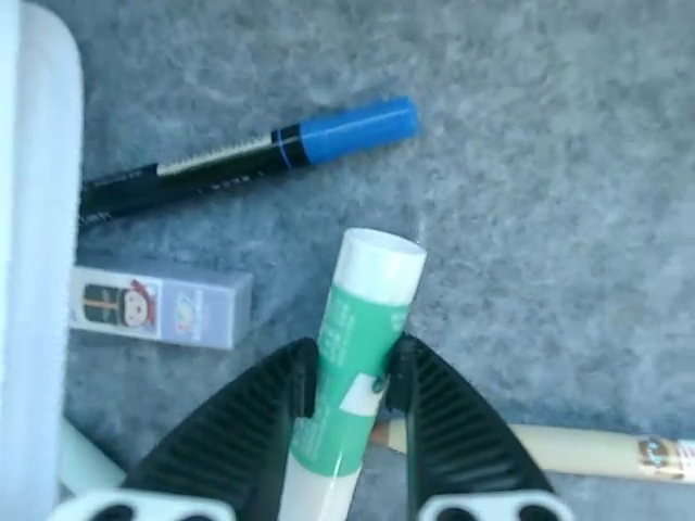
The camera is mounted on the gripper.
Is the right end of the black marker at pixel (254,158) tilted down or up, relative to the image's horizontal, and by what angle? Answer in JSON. {"direction": "up", "degrees": 17}
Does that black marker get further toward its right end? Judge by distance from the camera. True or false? False.
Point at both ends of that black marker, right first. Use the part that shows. (416,109) and (73,212)
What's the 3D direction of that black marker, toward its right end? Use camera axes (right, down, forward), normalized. x=0.95, y=-0.25, z=-0.17
